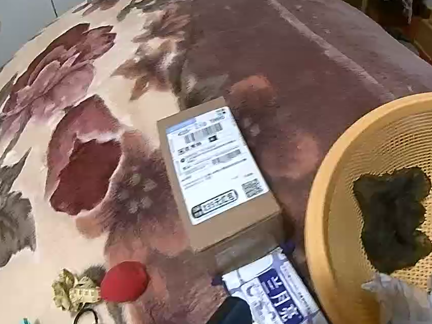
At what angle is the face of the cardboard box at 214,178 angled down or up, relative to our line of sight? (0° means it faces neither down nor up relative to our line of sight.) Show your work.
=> Normal (right, down, forward): (-0.20, -0.62, -0.76)
Result: 36° up
